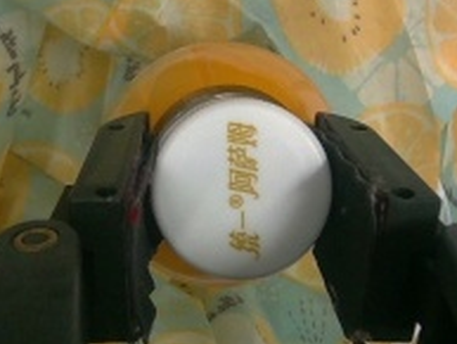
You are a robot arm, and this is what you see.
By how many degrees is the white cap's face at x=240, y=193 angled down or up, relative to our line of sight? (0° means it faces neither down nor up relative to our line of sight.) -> down by 8 degrees
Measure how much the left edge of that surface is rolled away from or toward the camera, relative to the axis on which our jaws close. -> away from the camera by 1 degree
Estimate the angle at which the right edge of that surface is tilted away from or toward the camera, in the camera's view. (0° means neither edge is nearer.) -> away from the camera by 5 degrees
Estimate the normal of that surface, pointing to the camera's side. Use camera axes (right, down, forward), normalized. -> x=0.07, y=0.11, z=-0.99
